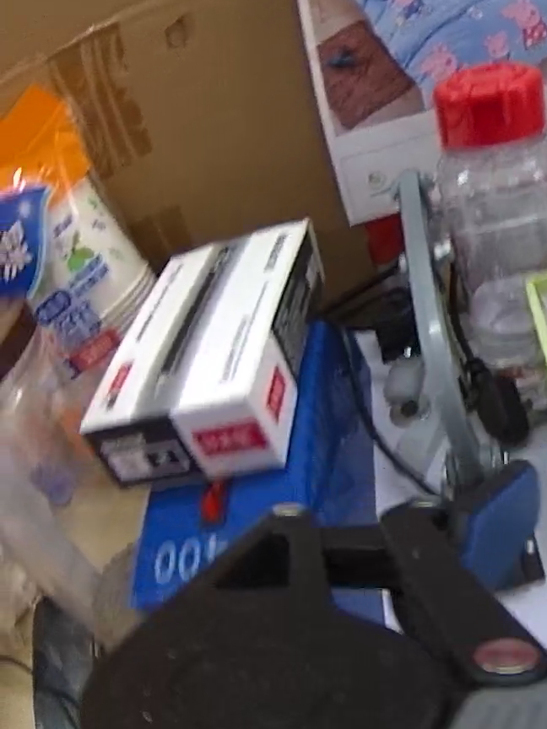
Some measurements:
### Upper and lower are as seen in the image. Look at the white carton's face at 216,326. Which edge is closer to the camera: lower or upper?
The lower edge.

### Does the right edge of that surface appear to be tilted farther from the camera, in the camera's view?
No.

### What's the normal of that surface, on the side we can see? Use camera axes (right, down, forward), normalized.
(-0.38, -0.76, -0.53)

